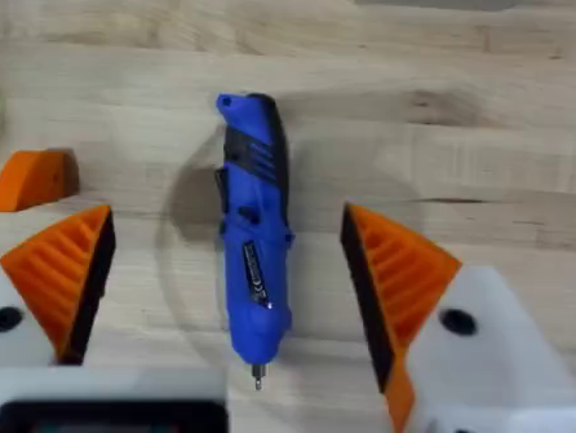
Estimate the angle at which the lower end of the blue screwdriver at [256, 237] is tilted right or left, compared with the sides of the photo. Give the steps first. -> Ends: lower [258, 389]; upper [254, 93]
Result: right by 1°
